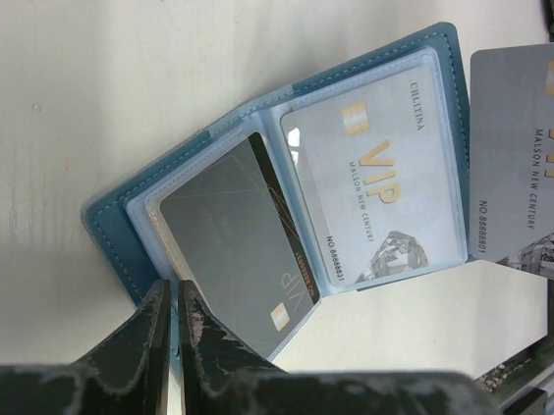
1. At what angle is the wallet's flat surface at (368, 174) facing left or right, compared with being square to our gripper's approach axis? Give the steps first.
Normal (right, down, forward): x=0.01, y=0.41, z=-0.91
Fingers: x=-0.15, y=-0.73, z=0.67
Result: 12 degrees left
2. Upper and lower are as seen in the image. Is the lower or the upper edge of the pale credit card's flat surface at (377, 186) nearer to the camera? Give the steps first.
Normal (right, down, forward): x=0.00, y=0.42, z=-0.91
Result: the upper edge
